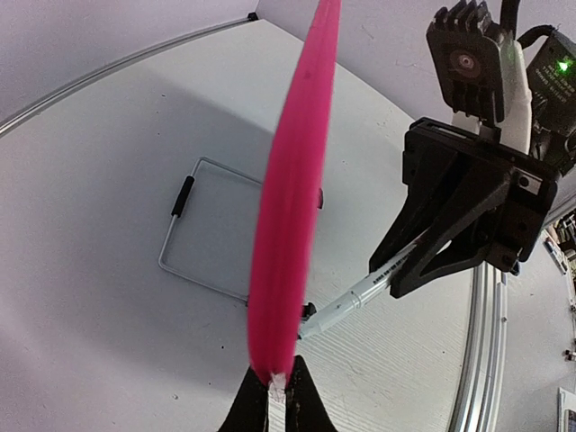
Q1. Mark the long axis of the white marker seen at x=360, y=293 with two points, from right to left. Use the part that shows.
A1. x=419, y=244 and x=299, y=338

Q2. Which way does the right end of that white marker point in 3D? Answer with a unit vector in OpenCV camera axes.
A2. [0.81, -0.45, 0.38]

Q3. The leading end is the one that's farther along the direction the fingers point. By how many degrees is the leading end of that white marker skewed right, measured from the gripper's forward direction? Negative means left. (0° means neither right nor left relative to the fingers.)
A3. 57

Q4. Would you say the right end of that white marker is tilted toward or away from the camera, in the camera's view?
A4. away

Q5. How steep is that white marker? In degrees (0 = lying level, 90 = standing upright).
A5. 14 degrees

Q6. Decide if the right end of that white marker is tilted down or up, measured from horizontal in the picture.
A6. up

